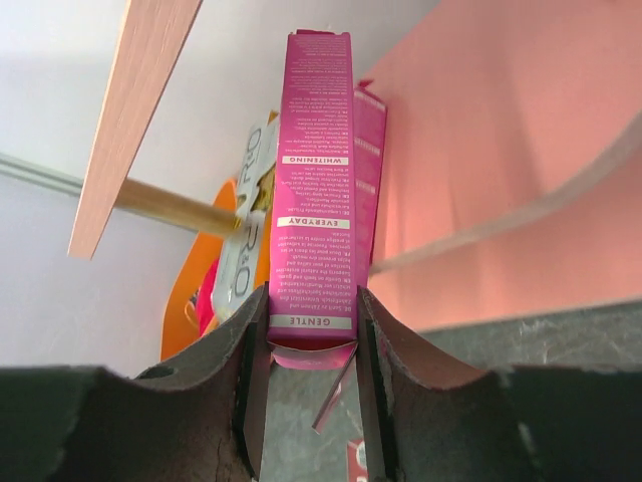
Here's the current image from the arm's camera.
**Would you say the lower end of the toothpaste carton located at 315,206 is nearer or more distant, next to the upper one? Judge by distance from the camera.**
nearer

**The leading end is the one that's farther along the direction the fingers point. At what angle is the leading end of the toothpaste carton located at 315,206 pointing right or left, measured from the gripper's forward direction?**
1° right

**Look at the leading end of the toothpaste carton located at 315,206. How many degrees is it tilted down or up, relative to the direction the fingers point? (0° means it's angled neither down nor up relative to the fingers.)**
18° up

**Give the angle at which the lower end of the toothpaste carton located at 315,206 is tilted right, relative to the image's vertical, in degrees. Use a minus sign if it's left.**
0

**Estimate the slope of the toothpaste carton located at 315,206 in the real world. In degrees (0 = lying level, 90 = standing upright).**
3°

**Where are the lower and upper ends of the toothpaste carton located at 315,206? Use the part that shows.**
314,369 and 316,32

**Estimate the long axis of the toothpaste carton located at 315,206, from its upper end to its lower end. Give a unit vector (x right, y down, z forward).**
(0.00, 0.92, -0.39)

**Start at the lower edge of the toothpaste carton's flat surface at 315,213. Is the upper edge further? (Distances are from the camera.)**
yes

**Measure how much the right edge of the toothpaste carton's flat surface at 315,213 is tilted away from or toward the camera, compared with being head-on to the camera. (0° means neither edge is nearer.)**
2° away

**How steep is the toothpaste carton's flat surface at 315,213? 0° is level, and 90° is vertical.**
58°

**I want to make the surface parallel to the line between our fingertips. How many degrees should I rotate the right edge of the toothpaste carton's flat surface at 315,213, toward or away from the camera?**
turn it 2° toward the camera

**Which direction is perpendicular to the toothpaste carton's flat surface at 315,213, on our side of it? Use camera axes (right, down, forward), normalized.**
(0.04, -0.39, -0.92)

